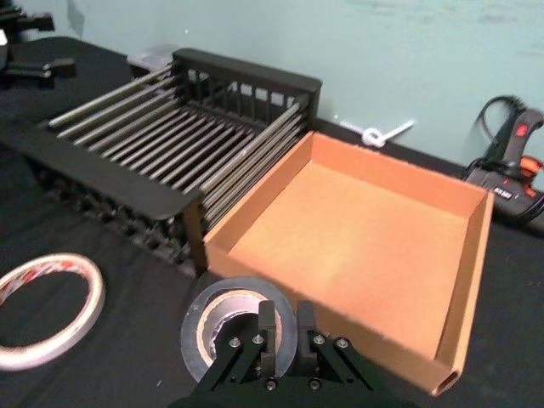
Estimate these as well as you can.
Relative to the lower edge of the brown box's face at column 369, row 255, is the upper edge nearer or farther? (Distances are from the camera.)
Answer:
farther
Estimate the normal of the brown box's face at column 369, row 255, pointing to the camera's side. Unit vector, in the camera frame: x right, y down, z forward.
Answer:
(0.02, -0.74, -0.68)
